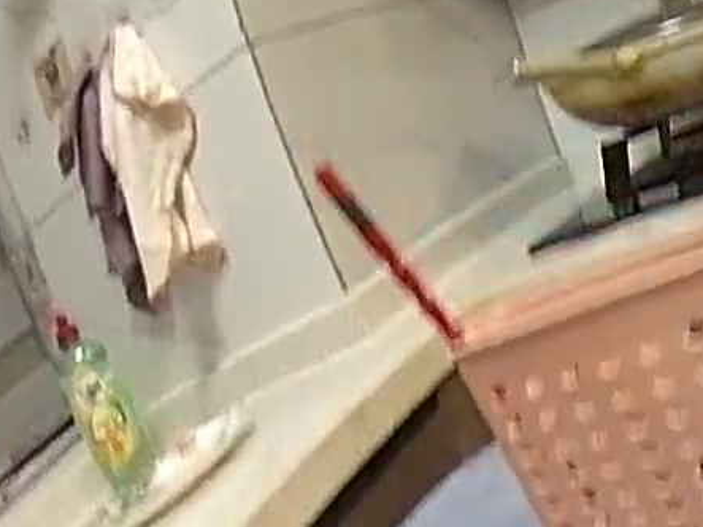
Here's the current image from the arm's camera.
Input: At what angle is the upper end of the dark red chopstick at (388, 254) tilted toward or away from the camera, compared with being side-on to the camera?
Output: away by 6°
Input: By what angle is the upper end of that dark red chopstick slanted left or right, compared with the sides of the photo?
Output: left by 39°
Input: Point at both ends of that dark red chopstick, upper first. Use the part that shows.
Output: (317, 164) and (462, 344)
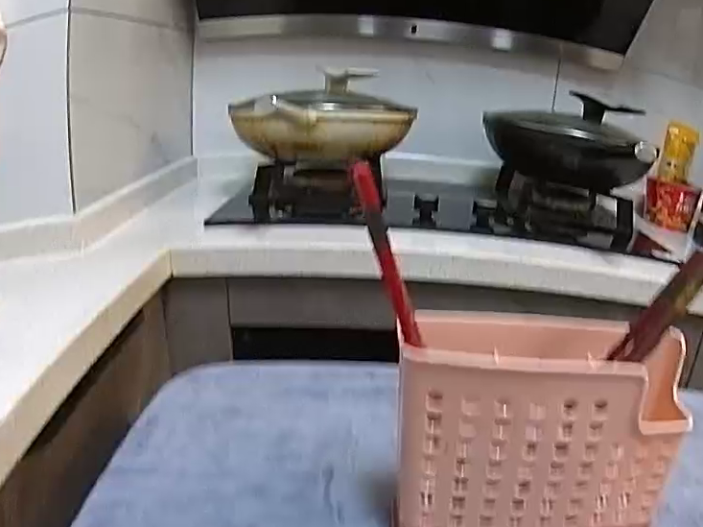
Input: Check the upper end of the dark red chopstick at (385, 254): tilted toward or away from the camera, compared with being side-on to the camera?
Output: toward
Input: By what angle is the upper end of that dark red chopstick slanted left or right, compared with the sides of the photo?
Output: left by 17°
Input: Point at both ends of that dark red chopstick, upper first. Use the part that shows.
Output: (356, 160) and (414, 349)
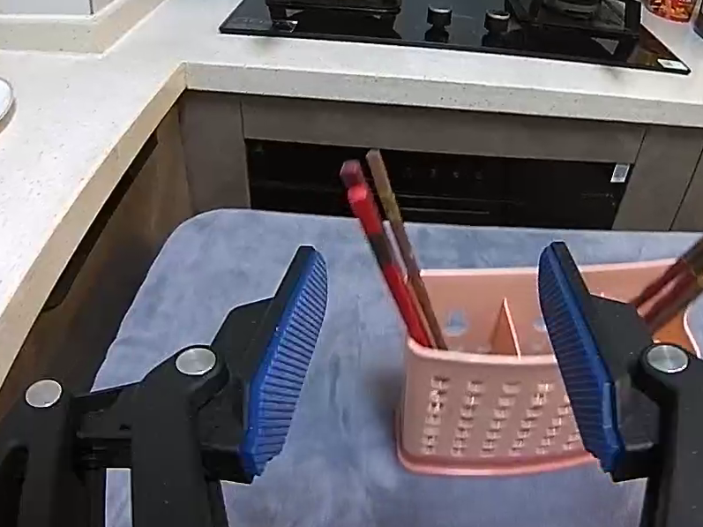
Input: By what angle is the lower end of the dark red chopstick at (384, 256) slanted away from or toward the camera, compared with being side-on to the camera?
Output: away by 45°
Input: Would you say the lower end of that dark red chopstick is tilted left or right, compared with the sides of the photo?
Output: right
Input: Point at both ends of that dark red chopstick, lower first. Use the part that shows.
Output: (424, 349) and (346, 161)
